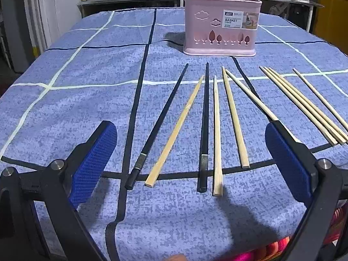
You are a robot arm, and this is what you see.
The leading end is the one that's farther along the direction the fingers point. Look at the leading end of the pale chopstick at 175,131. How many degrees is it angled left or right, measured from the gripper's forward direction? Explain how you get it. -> Ends: upper 202,75; lower 147,186
Axis, lower to upper (right, down, forward): [0.35, -0.69, 0.64]
Fingers: [0.07, -0.55, 0.83]
Result: right by 17 degrees
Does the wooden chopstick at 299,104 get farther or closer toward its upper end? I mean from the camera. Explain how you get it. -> Ends: upper 260,66; lower 336,144
Axis, lower to upper (right, down, forward): [-0.14, -0.71, 0.69]
Result: farther
